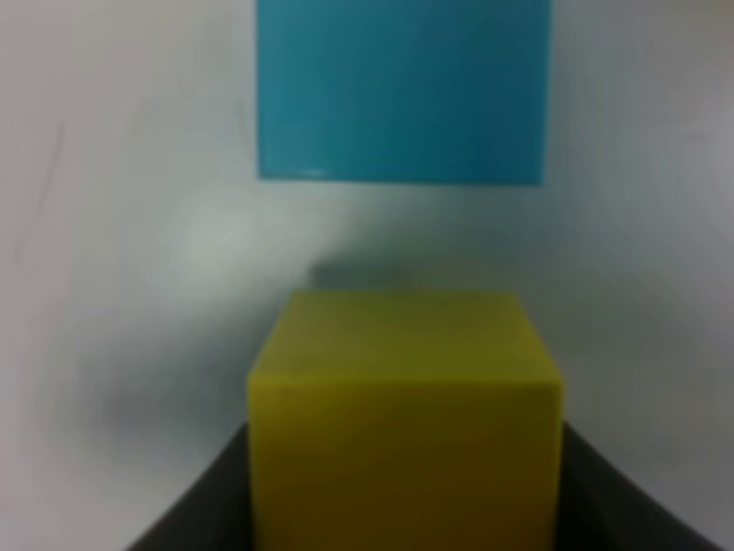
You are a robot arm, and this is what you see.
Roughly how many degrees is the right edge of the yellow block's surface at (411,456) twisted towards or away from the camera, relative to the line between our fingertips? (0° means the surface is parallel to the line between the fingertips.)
4 degrees towards

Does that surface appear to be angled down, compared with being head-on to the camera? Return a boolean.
true

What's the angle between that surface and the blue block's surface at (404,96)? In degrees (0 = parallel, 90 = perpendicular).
9 degrees

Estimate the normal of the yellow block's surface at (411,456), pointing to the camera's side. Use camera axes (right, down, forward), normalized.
(-0.04, 0.24, -0.97)

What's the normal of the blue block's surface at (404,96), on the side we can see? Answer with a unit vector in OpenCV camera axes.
(-0.03, 0.08, -1.00)

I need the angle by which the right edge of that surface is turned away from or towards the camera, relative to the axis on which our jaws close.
4 degrees towards

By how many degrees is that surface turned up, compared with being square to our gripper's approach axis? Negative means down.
18

